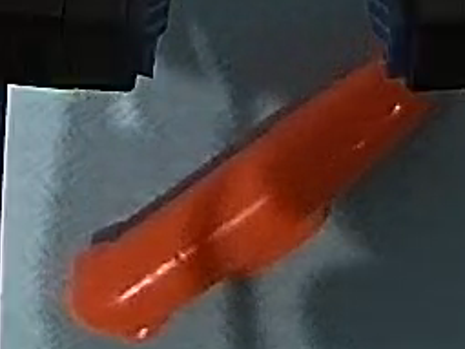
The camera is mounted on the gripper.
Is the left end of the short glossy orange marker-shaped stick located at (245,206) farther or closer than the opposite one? Farther
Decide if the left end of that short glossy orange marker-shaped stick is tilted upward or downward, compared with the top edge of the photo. Down
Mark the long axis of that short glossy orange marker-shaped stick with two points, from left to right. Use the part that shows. (72,317) and (409,80)
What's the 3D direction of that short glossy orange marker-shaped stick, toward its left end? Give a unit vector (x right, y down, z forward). (-0.75, 0.61, 0.24)
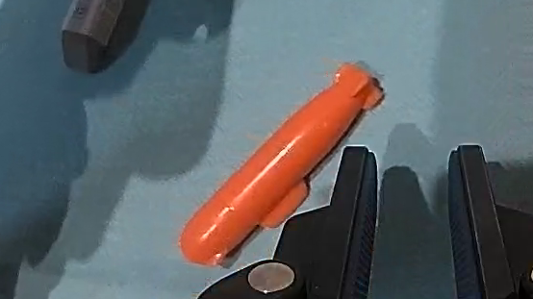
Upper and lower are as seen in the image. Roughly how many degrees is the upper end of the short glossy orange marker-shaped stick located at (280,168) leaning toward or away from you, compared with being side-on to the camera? Toward by 7°
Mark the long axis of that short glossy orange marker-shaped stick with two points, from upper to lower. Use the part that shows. (371,75) and (189,260)
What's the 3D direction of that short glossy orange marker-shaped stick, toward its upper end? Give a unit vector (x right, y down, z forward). (0.70, -0.71, -0.10)
